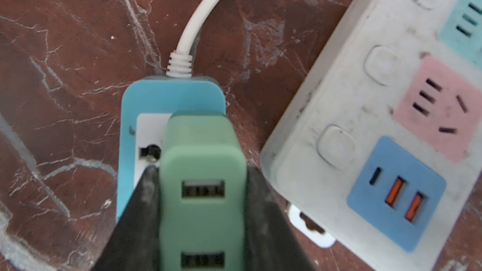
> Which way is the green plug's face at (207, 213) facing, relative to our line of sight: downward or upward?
down
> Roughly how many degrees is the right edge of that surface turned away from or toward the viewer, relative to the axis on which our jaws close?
away by 2°
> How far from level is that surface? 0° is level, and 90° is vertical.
4°
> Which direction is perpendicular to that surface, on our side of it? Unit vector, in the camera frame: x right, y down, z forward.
x=0.18, y=0.26, z=-0.95
